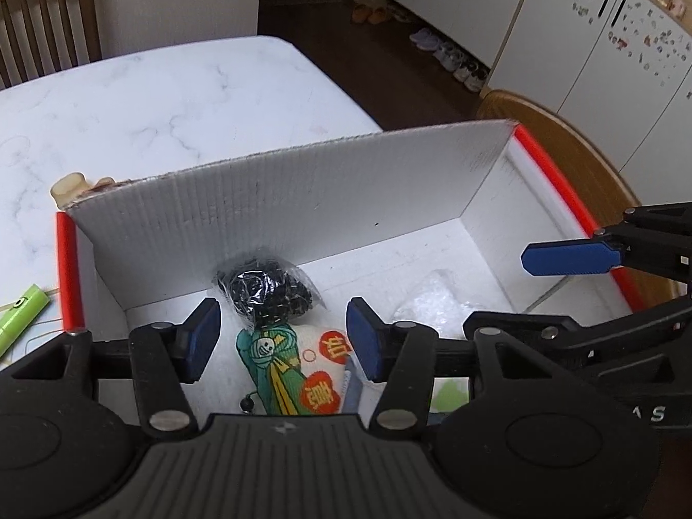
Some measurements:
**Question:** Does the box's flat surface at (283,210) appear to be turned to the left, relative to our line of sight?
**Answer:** no

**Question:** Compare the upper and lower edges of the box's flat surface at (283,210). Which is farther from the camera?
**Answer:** lower

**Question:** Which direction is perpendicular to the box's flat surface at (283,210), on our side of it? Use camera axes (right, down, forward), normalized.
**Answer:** [0.43, 0.80, -0.43]

